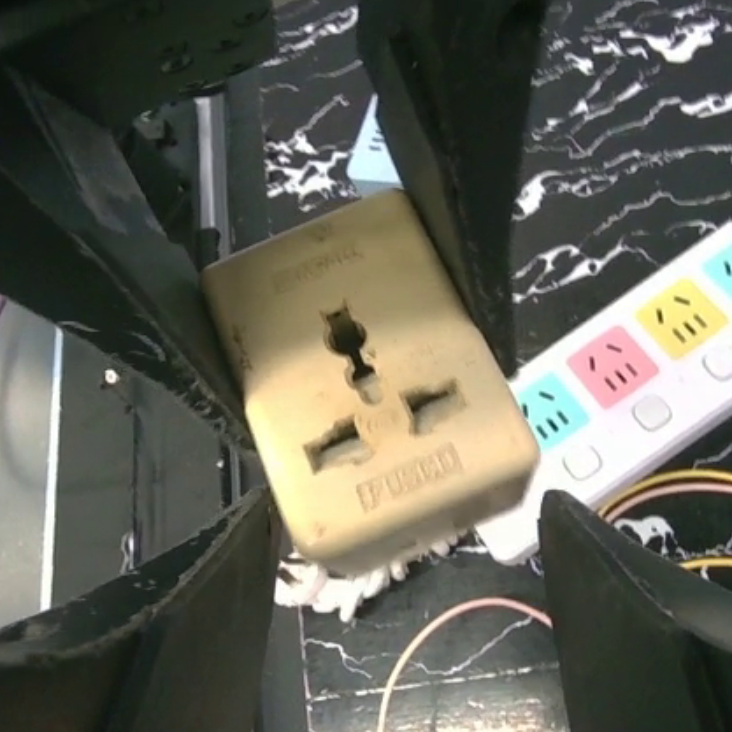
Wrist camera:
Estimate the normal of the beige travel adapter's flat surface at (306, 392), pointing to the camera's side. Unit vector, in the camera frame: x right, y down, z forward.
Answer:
[-0.17, -0.39, -0.90]
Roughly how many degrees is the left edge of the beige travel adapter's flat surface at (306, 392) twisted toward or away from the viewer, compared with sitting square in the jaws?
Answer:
Away by 5°
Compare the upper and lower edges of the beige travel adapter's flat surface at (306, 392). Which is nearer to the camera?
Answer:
Lower
